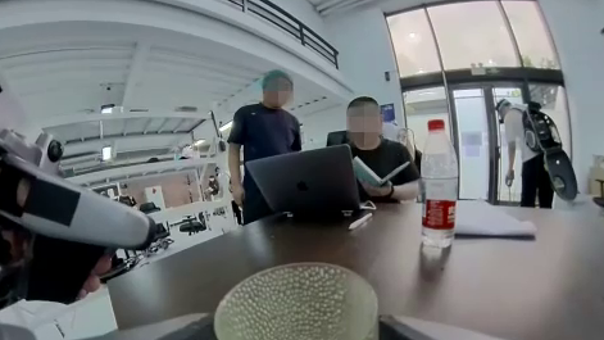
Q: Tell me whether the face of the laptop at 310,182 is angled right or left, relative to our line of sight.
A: left
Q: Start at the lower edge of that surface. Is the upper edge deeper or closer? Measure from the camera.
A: closer
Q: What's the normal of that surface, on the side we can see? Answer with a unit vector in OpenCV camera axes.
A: (-0.29, 0.57, -0.77)
